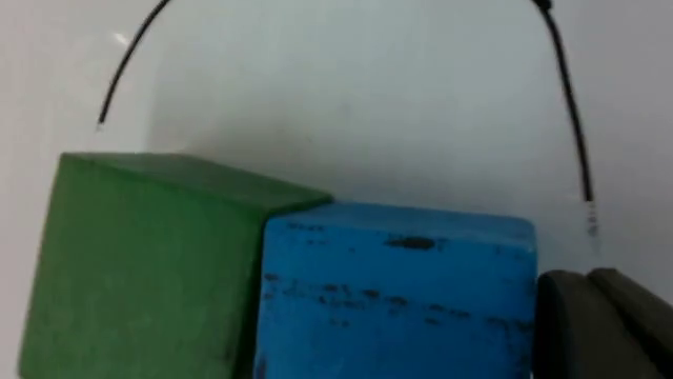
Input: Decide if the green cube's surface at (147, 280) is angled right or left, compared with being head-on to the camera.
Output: Left.
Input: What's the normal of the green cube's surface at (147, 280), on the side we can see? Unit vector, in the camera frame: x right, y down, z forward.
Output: x=-0.30, y=-0.01, z=-0.95
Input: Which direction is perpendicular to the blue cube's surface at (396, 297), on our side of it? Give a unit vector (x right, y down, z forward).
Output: x=-0.32, y=-0.03, z=-0.95
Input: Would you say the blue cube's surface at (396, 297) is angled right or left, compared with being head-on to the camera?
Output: Left.
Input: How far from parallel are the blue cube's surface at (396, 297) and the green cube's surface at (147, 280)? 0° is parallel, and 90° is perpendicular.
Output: 2°.
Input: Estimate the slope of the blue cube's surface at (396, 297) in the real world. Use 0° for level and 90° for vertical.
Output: 3°.
